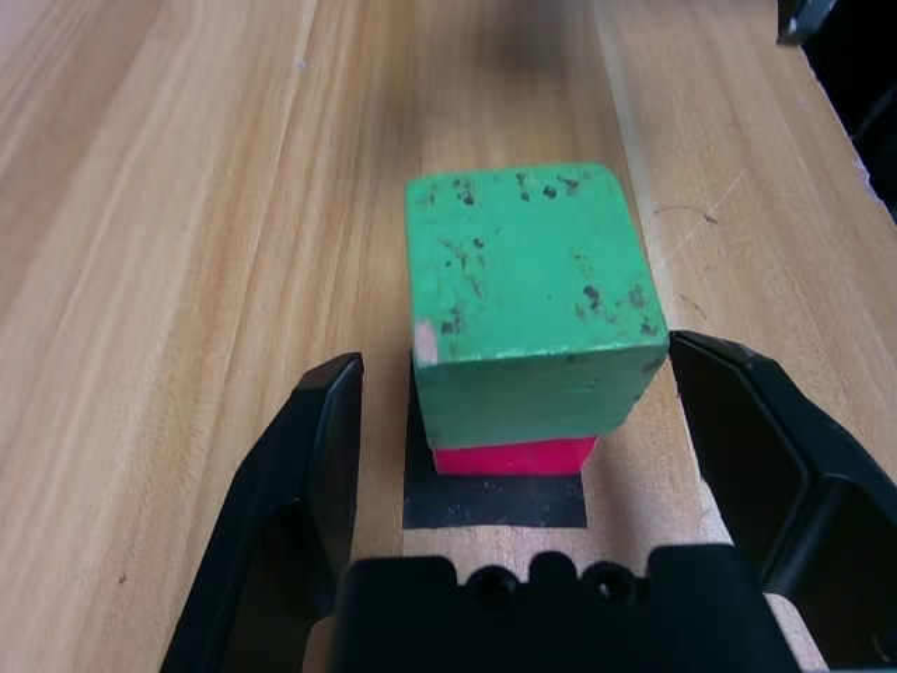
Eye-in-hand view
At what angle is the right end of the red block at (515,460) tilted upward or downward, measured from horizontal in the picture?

Up by 3°.

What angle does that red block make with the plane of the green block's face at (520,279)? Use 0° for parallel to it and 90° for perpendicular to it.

8°.

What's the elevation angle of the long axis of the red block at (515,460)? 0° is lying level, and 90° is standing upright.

8°.

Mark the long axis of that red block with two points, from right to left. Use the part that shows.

(599,456) and (434,463)

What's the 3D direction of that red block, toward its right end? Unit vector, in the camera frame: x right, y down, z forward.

(0.99, -0.07, -0.13)

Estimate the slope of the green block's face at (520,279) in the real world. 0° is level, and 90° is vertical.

0°.

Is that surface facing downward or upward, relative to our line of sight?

Up.

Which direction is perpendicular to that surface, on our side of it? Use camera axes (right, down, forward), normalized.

(-0.01, -0.51, -0.86)

